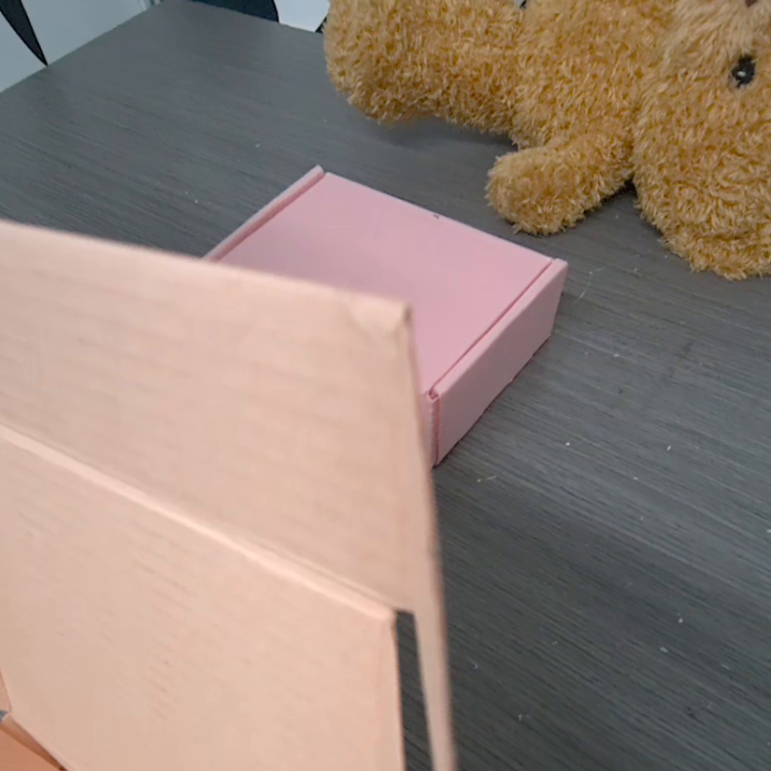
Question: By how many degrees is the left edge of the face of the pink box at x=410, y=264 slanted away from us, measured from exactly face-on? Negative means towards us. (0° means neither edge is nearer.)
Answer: 6

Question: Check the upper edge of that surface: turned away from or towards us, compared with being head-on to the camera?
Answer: away from us

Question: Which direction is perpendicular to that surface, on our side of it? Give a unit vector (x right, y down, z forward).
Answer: x=-0.08, y=-0.72, z=-0.69

